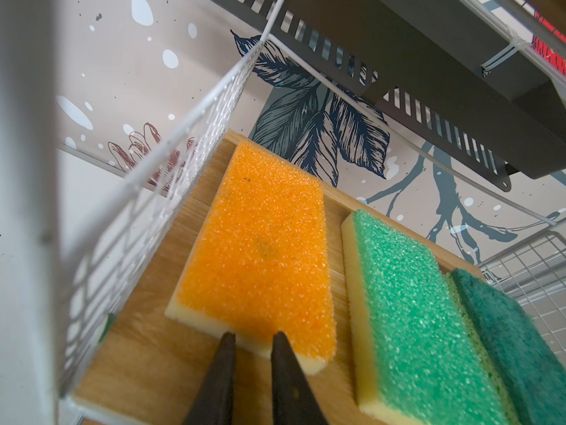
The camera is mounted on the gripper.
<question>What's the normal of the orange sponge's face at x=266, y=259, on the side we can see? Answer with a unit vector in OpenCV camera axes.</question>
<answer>(0.45, -0.64, -0.63)</answer>
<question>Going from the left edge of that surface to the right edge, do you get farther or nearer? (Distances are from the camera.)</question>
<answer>Farther.</answer>
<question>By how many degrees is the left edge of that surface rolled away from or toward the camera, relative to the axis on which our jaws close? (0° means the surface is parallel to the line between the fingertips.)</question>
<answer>21 degrees toward.</answer>
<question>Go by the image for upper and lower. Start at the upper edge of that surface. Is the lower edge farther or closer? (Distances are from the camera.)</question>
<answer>Closer.</answer>
